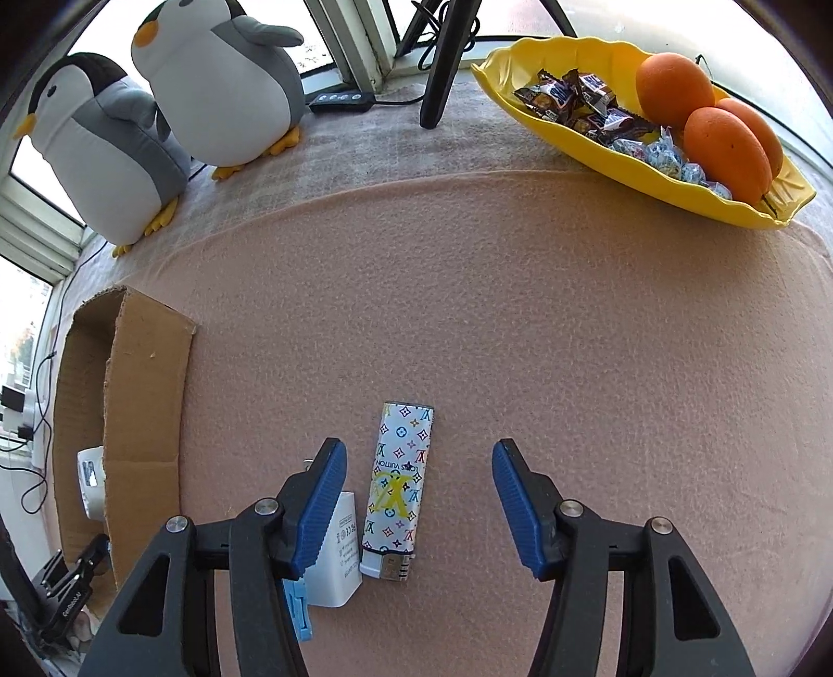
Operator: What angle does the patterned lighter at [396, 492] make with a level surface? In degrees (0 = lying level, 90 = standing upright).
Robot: 1°
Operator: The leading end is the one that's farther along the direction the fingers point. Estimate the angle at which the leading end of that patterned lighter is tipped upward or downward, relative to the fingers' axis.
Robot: 63° up
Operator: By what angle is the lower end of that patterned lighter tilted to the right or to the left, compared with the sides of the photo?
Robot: 8° left
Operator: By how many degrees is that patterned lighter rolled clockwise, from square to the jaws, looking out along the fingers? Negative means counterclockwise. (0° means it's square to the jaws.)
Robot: 8
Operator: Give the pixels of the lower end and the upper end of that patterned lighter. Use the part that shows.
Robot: [384, 579] and [408, 403]
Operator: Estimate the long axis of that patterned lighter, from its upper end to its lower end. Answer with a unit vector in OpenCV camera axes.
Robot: [-0.13, 0.95, -0.28]
